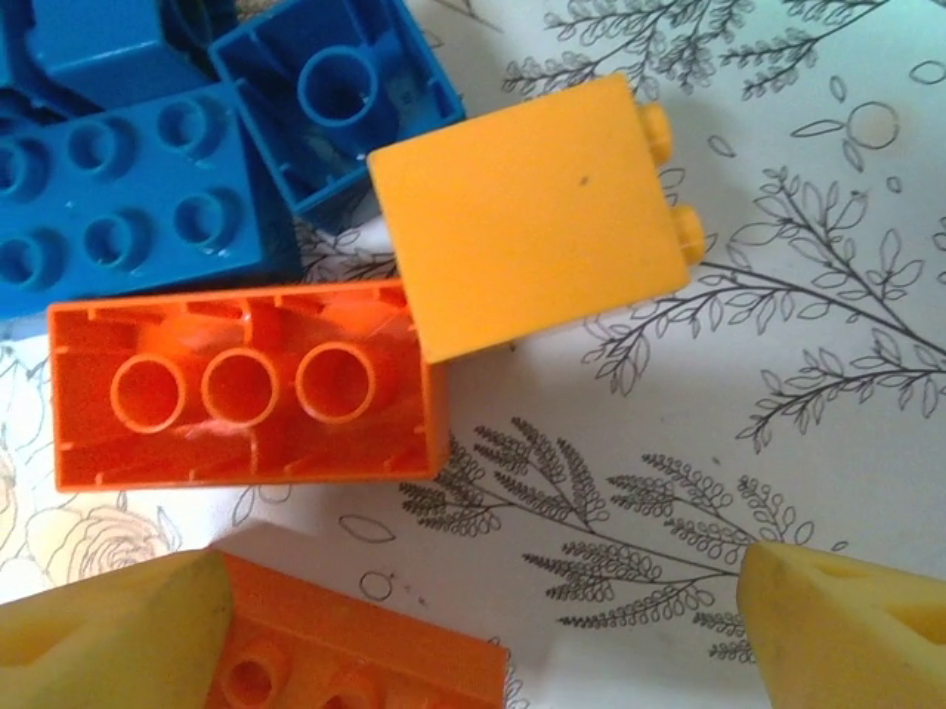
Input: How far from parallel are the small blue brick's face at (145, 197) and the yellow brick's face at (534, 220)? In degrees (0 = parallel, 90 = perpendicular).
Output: 4 degrees.
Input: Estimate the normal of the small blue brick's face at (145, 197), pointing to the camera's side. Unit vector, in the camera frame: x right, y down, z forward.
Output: [-0.07, 0.05, -1.00]
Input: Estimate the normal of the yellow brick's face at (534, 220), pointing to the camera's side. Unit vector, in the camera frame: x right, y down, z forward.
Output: [-0.08, -0.01, -1.00]
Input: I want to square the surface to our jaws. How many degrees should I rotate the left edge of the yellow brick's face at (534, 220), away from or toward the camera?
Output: Turn it 4 degrees toward the camera.
